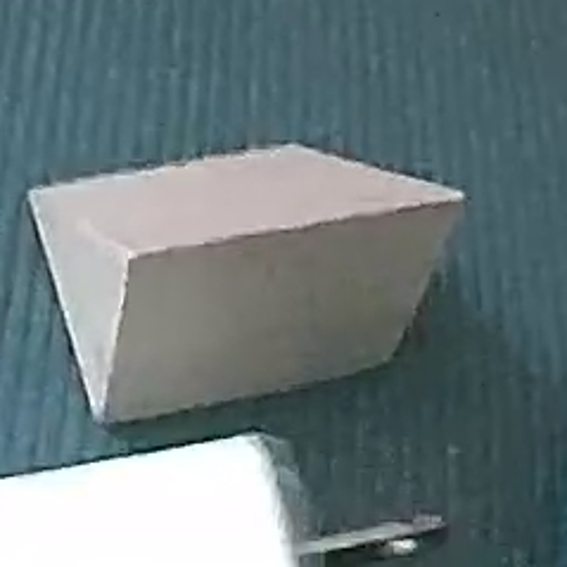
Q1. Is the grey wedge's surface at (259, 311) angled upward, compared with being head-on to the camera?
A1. no

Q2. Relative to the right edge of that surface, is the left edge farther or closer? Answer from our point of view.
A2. closer

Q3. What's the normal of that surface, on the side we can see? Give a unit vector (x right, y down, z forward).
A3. x=0.38, y=0.74, z=-0.56

